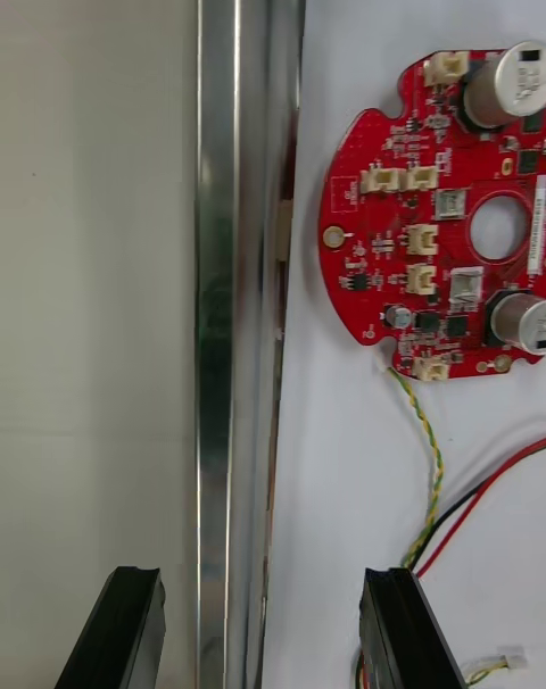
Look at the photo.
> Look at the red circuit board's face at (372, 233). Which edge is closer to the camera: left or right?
The left edge
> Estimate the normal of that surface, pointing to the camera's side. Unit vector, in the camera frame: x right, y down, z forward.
(0.10, 0.25, -0.96)
